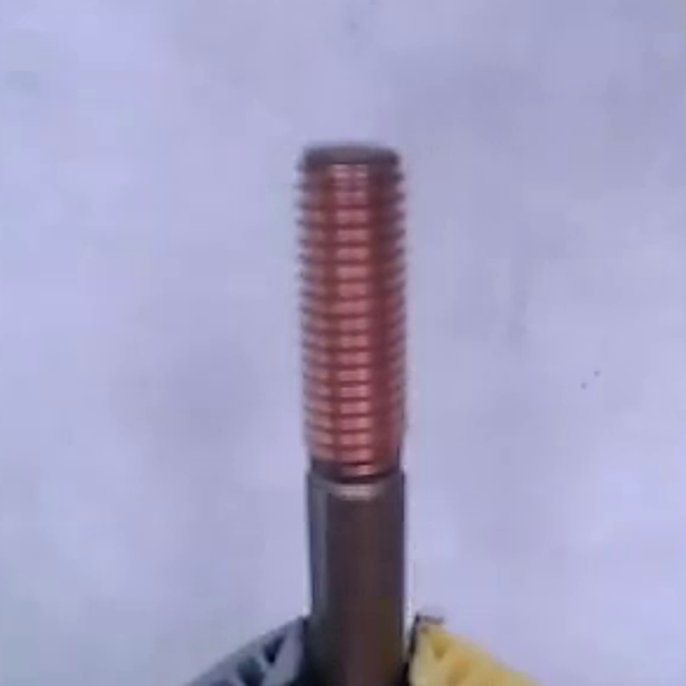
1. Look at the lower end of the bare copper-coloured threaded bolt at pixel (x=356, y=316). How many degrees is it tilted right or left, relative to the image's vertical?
Right by 2°.
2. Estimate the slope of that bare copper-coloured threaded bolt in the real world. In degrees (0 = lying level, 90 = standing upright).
7°.
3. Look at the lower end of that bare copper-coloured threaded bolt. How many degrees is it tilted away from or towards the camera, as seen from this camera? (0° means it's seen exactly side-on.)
Away by 7°.
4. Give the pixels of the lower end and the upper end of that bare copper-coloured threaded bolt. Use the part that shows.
(x=361, y=478) and (x=351, y=146)
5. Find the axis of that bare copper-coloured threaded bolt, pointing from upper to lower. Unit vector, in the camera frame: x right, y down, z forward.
(0.03, 0.99, 0.14)
